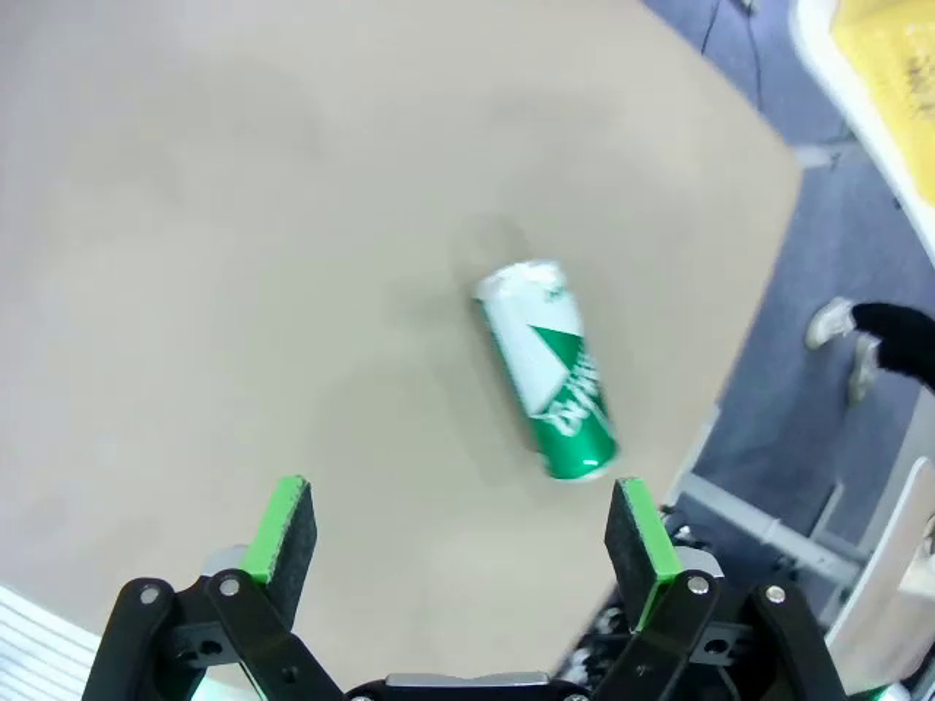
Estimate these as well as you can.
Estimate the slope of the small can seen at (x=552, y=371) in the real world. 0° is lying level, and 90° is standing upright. 6 deg
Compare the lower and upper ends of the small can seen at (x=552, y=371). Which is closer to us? upper
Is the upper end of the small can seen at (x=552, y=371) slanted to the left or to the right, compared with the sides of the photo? left
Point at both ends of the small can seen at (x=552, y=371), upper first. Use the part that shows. (x=510, y=265) and (x=592, y=478)
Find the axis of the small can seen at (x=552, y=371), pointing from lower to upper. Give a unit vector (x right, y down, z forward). (-0.38, -0.91, -0.14)
